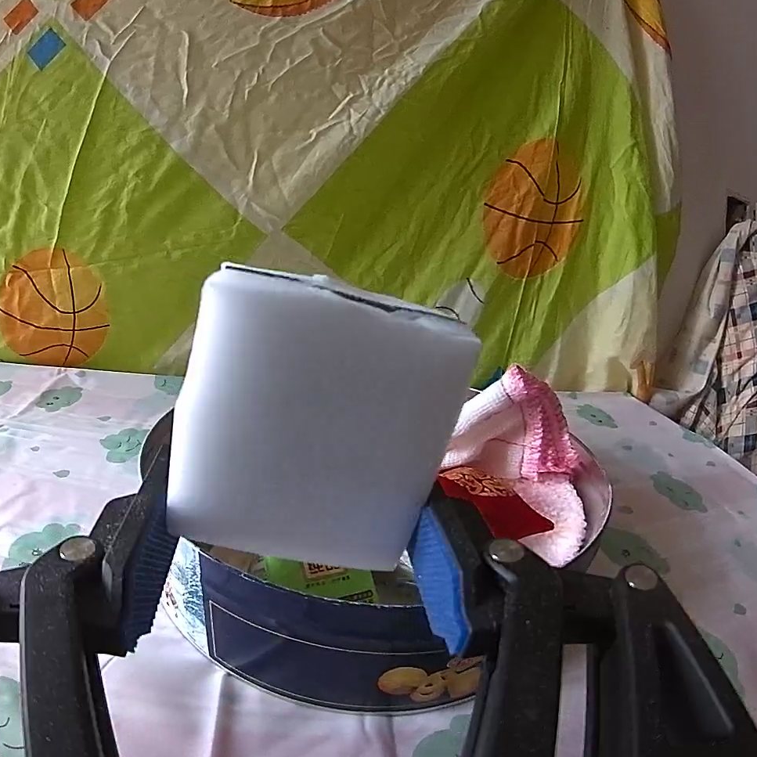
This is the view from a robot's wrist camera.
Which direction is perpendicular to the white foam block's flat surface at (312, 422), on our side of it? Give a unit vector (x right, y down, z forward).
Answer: [0.13, 0.28, -0.95]
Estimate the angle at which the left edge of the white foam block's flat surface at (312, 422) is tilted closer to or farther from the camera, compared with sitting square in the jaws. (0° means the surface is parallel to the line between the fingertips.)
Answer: Farther by 3 deg.
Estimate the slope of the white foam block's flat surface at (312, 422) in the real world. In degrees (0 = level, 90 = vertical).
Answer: 87 deg.
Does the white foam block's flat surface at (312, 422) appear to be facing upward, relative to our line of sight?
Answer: No.
